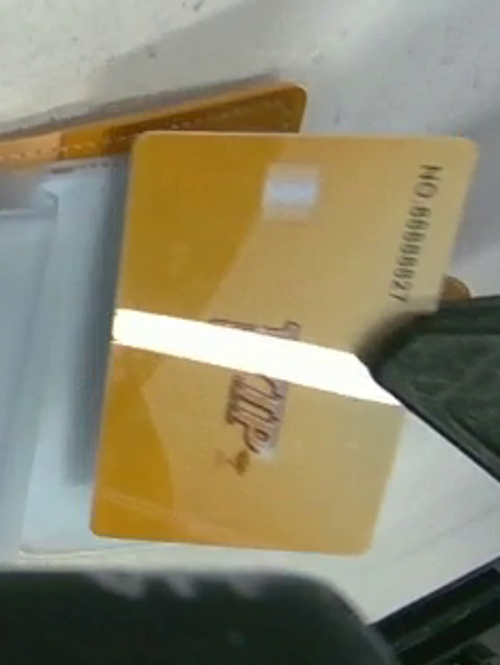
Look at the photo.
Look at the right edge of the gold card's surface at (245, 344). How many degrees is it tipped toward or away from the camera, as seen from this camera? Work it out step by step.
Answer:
Normal (right, down, forward): [0.12, 0.36, -0.92]
Result: 7 deg away.
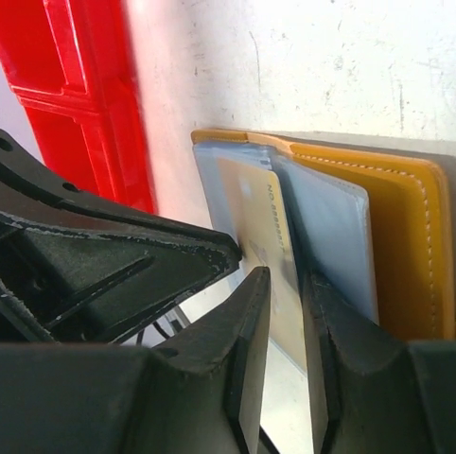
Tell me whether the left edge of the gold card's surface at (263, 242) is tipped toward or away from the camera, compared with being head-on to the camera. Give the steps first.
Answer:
Normal (right, down, forward): [-0.92, 0.28, -0.29]
Result: Away.
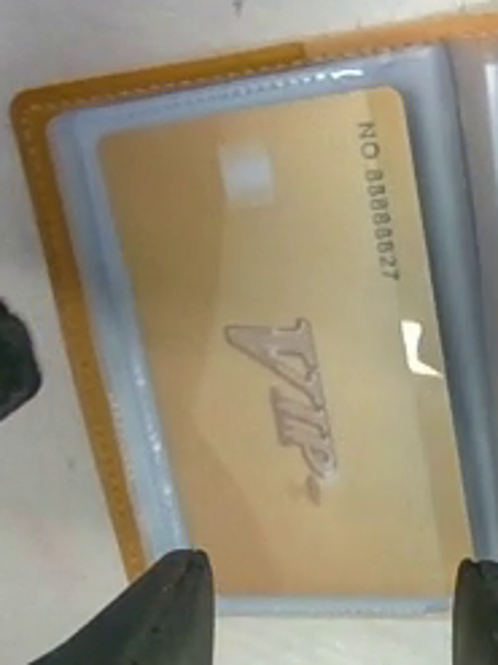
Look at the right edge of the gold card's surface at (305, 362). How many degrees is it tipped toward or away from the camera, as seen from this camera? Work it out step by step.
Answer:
Normal (right, down, forward): [-0.47, 0.27, -0.84]
Result: 27 deg toward.
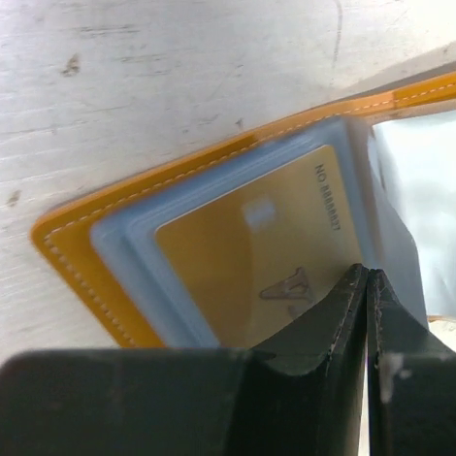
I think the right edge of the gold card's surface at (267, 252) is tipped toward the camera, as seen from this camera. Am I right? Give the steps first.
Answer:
Normal (right, down, forward): [0.21, 0.37, -0.90]
Result: No.
